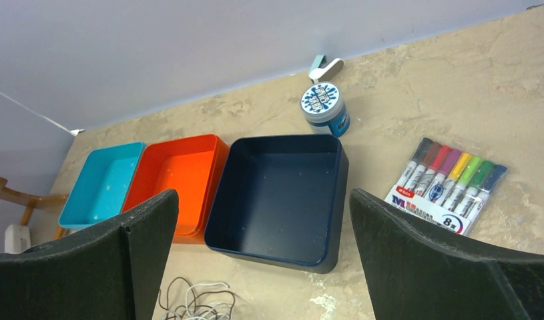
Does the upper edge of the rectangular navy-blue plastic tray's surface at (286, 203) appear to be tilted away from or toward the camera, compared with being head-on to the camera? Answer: Away.
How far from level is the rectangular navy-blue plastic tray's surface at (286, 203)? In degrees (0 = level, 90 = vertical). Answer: 0 degrees.
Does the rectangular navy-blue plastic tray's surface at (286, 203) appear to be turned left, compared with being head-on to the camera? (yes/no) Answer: Yes.
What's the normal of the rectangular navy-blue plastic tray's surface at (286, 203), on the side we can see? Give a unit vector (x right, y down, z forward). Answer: x=-0.41, y=-0.47, z=-0.78
